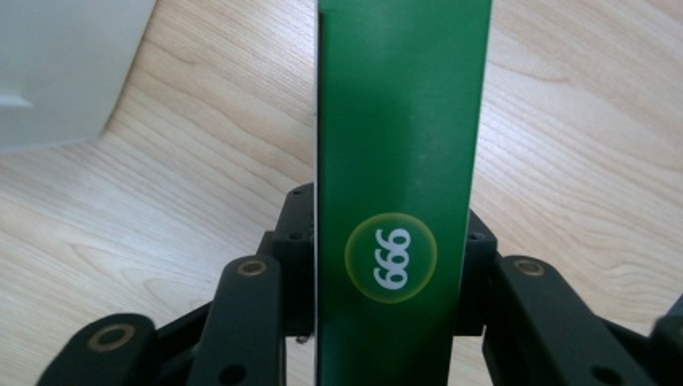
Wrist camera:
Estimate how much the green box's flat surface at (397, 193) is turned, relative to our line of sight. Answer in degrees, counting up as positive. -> -13
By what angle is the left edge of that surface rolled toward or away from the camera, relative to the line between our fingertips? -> away from the camera by 1 degree
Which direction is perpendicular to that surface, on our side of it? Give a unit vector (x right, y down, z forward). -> x=-0.01, y=0.22, z=-0.97
